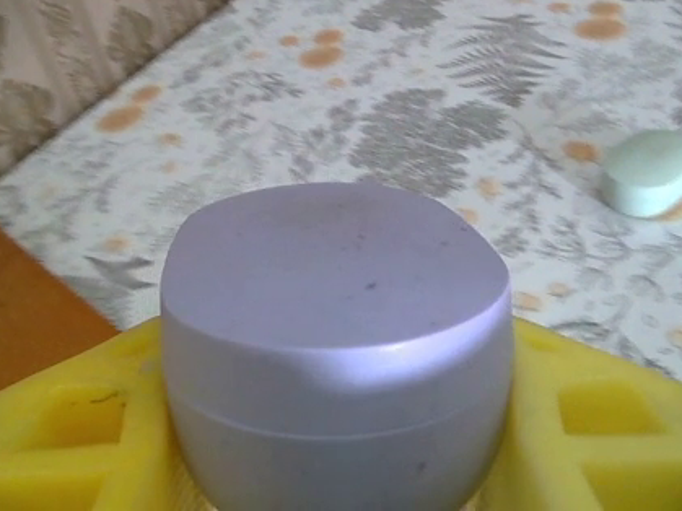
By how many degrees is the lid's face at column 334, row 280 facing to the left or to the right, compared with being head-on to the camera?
3° left.
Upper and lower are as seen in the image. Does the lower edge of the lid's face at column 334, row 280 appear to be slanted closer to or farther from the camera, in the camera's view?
Closer.
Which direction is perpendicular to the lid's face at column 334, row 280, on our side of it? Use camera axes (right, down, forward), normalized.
x=-0.02, y=-0.88, z=-0.47
